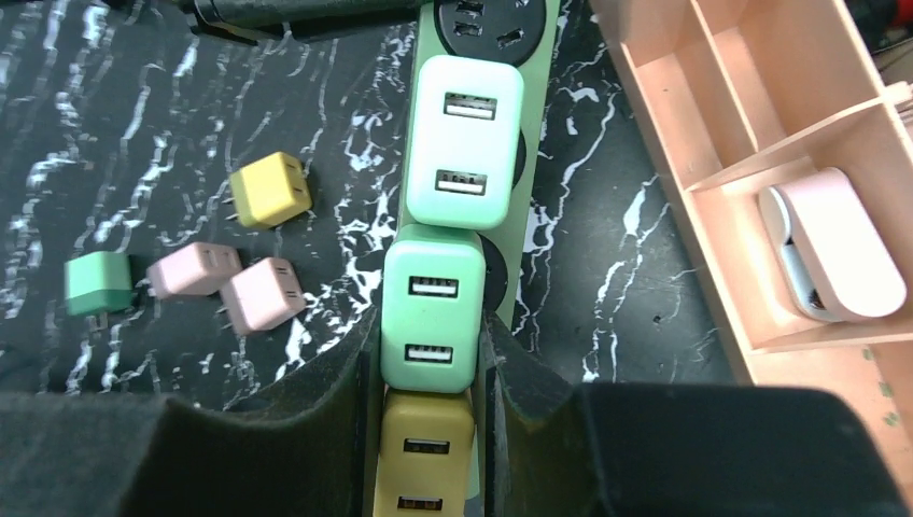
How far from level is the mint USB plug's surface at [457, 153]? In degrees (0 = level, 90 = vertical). 27 degrees
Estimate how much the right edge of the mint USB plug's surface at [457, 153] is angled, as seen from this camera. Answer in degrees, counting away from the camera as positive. 6
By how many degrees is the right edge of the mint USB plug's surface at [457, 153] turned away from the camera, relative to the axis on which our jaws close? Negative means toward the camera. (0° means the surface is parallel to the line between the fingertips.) 5
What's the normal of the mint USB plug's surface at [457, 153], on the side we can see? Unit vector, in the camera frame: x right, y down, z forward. x=0.11, y=0.11, z=-0.99
